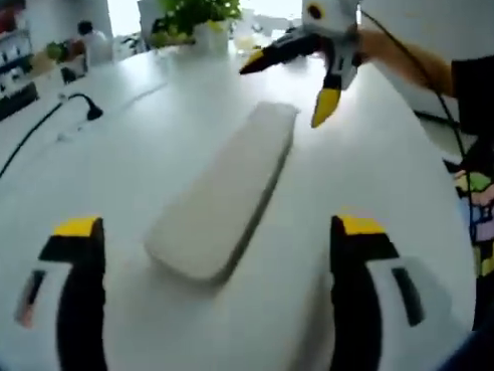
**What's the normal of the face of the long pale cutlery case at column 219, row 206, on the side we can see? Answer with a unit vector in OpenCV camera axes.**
x=0.03, y=-0.70, z=-0.71

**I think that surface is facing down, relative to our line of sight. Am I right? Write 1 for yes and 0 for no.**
0

